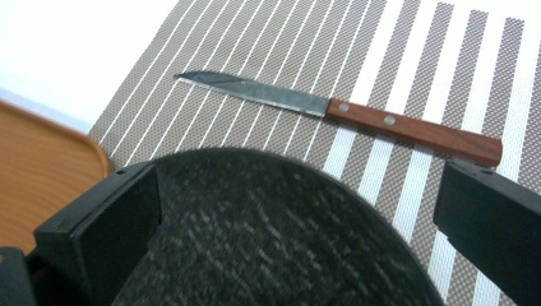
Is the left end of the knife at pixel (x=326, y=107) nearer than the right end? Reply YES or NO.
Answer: NO
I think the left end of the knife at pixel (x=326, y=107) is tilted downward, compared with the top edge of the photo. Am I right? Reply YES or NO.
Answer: NO
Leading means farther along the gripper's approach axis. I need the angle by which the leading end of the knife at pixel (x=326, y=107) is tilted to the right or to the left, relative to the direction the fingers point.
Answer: left by 70°
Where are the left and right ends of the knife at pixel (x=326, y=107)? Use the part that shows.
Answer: (x=176, y=70) and (x=503, y=152)
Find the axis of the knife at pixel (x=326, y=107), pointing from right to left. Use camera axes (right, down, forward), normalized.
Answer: [-0.92, -0.29, 0.26]
